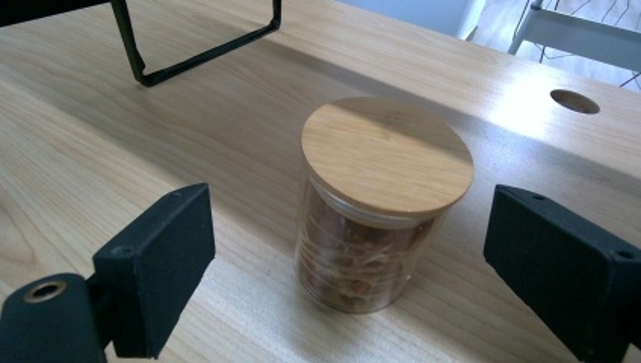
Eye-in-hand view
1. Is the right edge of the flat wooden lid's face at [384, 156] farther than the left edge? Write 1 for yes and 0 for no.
1
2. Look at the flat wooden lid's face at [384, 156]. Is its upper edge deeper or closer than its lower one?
Deeper.
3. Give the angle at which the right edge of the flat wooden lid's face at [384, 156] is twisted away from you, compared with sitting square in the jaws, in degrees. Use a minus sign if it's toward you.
5
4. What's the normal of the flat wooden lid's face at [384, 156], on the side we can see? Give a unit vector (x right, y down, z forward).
(0.10, -0.68, -0.72)
